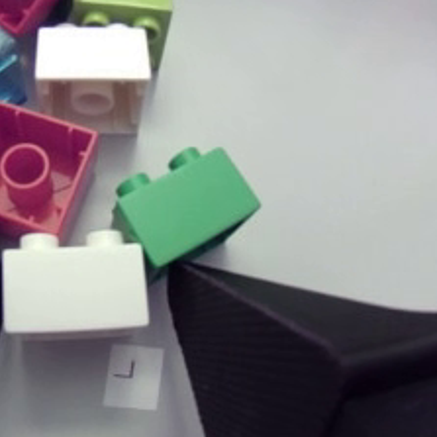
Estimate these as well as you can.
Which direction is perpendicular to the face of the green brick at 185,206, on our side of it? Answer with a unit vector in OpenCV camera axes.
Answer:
x=0.28, y=-0.28, z=-0.92
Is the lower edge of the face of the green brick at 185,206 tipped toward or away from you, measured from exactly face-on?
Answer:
toward
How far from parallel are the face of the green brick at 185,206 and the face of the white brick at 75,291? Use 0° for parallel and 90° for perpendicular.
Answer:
2 degrees
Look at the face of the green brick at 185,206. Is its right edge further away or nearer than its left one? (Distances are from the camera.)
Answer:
further away
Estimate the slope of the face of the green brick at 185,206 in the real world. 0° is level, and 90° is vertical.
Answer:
2 degrees
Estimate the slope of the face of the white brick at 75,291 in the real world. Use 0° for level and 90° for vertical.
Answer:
4 degrees
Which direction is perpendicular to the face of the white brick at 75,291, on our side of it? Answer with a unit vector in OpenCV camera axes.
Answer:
x=0.26, y=-0.26, z=-0.93
